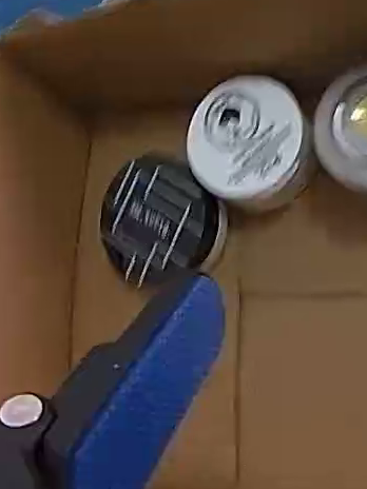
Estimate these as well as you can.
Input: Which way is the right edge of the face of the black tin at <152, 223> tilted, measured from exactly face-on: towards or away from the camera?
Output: Towards.
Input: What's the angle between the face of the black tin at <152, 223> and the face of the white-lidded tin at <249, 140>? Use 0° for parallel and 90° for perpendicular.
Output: 5°.
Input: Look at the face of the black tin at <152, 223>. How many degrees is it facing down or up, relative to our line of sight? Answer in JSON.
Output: {"direction": "up", "degrees": 9}
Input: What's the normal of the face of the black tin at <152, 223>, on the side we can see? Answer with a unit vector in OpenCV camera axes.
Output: [-0.51, -0.09, -0.86]
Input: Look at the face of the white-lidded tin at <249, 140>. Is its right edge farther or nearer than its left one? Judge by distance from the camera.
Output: Nearer.
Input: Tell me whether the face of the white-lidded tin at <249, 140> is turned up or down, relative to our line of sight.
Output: Up.
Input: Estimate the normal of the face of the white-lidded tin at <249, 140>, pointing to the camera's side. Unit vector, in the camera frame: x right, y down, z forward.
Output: [-0.45, -0.14, -0.88]
